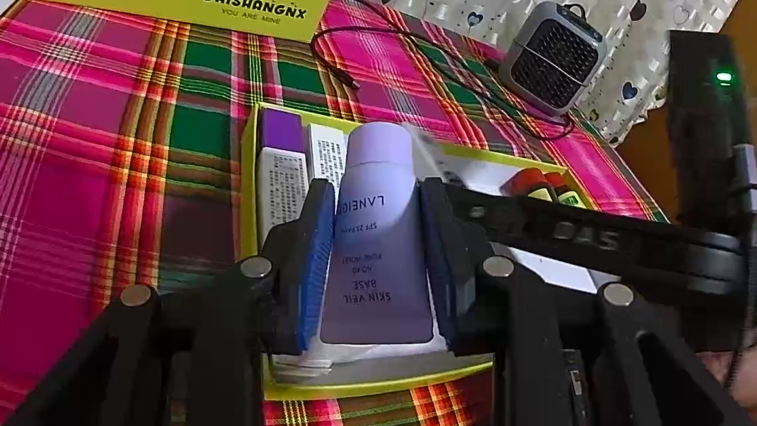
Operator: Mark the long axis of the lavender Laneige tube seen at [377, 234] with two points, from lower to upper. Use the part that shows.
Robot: [375, 344] and [378, 122]
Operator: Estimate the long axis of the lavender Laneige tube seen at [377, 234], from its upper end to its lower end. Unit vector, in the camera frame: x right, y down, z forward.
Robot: (-0.01, 0.90, -0.43)
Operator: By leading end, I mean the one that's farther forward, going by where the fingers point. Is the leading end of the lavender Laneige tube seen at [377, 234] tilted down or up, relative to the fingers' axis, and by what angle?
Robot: 31° up
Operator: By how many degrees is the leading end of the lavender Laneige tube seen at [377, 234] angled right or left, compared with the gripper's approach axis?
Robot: 1° right
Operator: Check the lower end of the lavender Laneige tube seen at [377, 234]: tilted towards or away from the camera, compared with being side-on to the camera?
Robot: Towards the camera
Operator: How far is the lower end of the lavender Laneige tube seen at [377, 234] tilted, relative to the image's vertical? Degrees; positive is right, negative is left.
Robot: -1
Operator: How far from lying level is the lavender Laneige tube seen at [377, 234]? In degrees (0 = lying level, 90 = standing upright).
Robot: 13°
